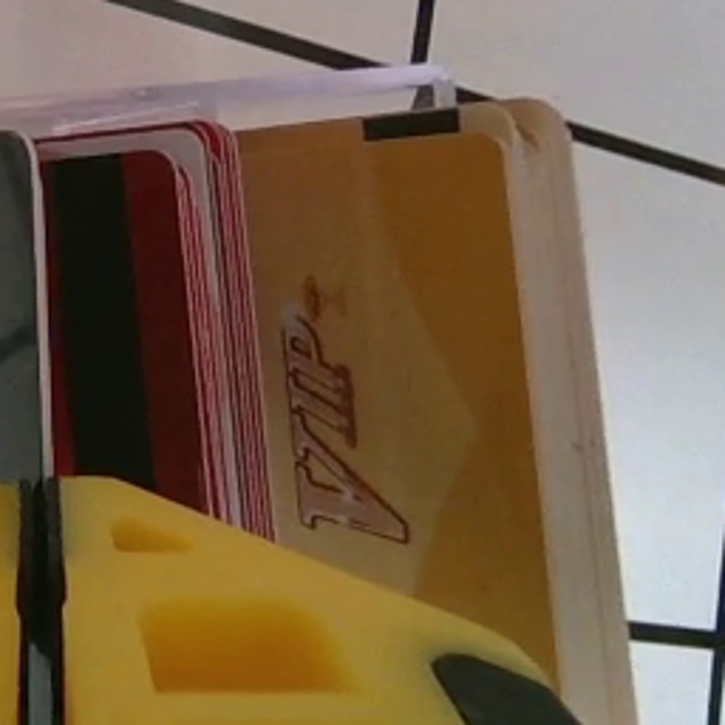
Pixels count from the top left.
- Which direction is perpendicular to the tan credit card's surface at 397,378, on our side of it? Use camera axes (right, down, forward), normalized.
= [-0.45, 0.17, -0.88]
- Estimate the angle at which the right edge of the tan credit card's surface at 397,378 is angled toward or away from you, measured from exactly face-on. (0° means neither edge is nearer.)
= 25° toward me
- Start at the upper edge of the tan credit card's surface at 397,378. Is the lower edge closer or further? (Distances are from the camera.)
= Further
